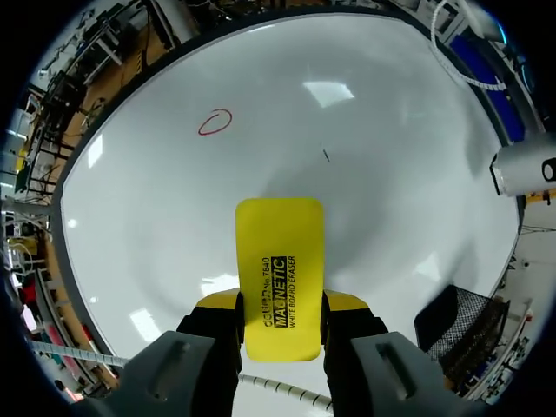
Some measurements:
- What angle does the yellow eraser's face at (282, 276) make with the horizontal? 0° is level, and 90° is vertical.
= 1°
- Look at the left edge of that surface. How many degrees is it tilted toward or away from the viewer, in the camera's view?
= 1° away
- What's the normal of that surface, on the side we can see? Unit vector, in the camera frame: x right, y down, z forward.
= x=-0.04, y=-0.10, z=-0.99
